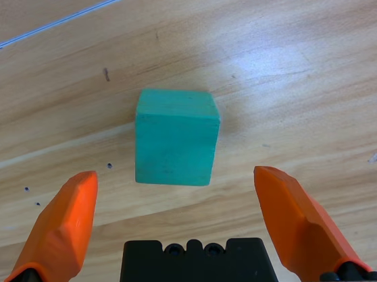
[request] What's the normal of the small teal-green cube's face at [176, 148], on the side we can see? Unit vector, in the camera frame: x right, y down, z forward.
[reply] [0.07, 0.46, -0.89]
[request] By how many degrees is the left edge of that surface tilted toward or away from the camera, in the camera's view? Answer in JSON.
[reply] {"direction": "toward", "degrees": 2}
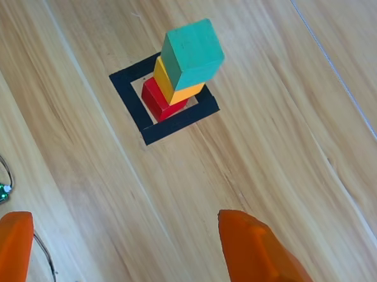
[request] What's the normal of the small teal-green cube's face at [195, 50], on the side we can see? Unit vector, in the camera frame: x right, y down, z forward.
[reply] [0.21, -0.28, -0.94]
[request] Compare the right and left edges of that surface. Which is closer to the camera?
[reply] left
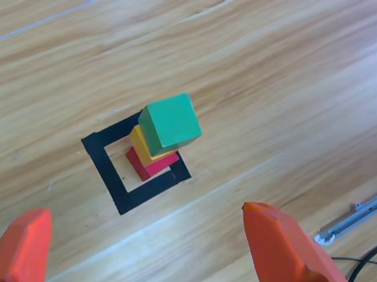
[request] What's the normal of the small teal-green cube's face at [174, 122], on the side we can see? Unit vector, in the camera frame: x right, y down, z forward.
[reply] [0.32, -0.25, -0.91]
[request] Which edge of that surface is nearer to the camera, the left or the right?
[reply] left
